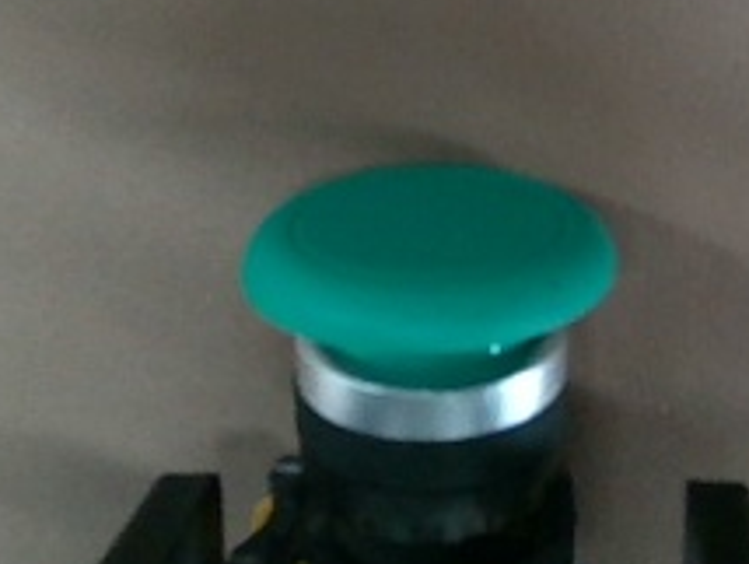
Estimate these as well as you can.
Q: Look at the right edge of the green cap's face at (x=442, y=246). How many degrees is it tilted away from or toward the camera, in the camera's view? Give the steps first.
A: Normal (right, down, forward): x=0.00, y=-0.83, z=-0.55
Result: away from the camera by 3 deg
